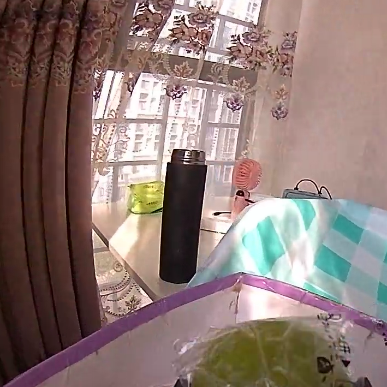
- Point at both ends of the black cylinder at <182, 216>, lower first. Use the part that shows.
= <177, 283> and <189, 149>
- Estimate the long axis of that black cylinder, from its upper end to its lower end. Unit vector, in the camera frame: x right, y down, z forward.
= x=-0.10, y=0.99, z=0.12
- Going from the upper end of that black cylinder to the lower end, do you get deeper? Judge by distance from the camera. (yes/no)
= yes
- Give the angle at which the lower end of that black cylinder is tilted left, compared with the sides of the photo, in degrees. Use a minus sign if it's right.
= 5
